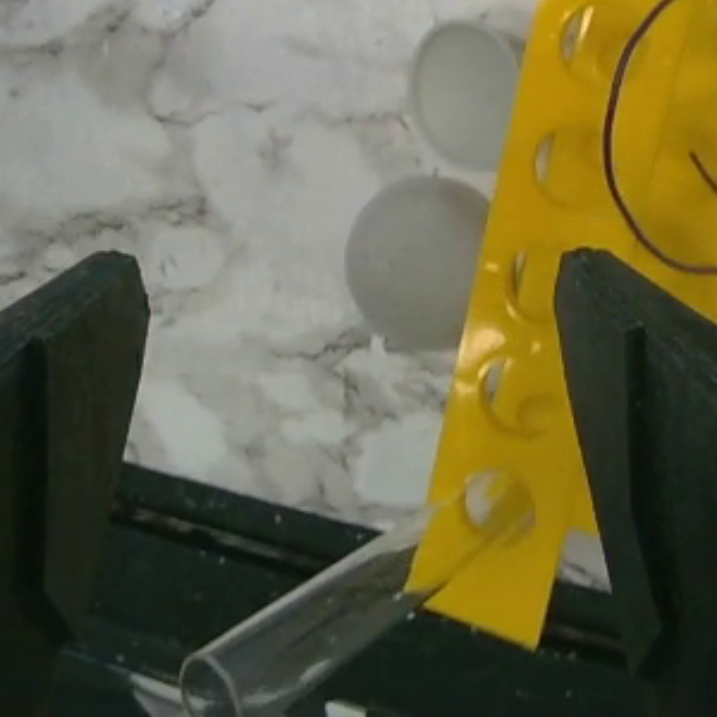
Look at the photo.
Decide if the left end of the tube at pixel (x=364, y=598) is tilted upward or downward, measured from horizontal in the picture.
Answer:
down
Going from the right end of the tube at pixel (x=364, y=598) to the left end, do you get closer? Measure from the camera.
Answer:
yes
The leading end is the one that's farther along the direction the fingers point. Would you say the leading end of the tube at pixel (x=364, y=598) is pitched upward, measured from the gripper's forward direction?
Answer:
no
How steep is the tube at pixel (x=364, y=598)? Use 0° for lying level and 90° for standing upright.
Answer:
75°
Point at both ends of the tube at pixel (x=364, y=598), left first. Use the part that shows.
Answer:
(x=188, y=715) and (x=525, y=490)
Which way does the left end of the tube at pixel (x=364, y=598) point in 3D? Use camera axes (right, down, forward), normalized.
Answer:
x=-0.56, y=0.15, z=-0.81
